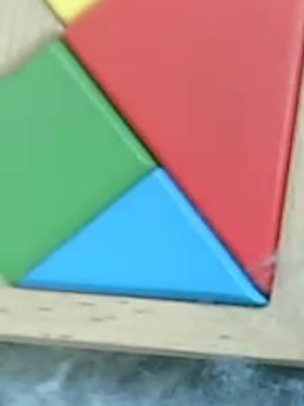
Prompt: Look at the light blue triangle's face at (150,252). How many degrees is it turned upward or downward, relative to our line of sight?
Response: 17° up.

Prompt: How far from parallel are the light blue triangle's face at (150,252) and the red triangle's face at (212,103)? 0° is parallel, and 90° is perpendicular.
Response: 2°.

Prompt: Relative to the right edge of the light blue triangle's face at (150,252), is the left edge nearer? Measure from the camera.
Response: No.

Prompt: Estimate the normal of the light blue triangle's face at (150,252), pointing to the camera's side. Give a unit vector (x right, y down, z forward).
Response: x=-0.51, y=-0.31, z=-0.80

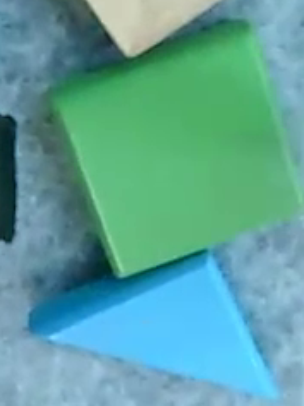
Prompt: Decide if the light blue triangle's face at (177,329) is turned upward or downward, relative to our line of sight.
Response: Down.

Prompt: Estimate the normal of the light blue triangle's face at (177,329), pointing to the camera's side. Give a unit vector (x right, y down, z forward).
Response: x=0.19, y=0.51, z=-0.84

